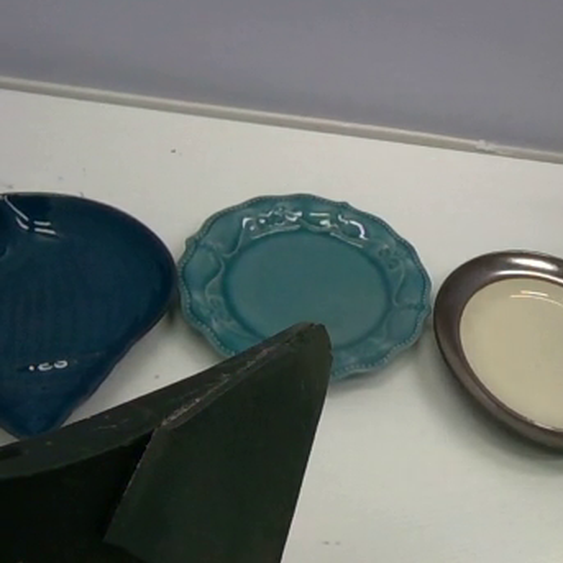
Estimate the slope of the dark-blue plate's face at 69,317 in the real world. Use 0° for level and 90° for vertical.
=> 2 degrees.
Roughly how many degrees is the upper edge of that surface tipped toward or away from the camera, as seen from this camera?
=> 40 degrees away from the camera.
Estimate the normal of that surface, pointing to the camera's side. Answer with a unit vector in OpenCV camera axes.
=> (0.07, -0.67, -0.74)
